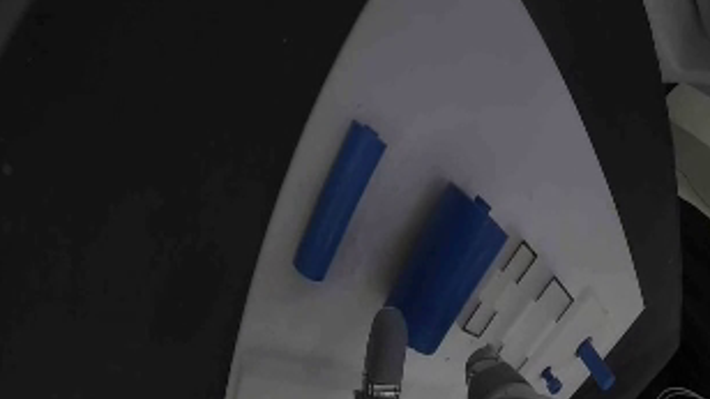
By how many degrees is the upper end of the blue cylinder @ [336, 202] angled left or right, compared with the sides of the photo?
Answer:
right by 23°
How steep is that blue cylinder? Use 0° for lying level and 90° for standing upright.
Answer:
0°
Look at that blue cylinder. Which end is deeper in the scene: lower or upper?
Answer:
lower
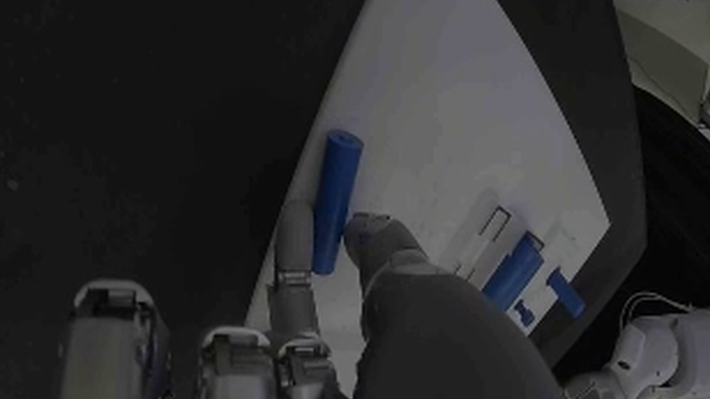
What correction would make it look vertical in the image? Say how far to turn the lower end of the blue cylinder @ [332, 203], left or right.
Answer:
turn it right by 10°
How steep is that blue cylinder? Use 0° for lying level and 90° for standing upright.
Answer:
5°
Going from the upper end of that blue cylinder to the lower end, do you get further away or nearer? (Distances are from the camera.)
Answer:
further away
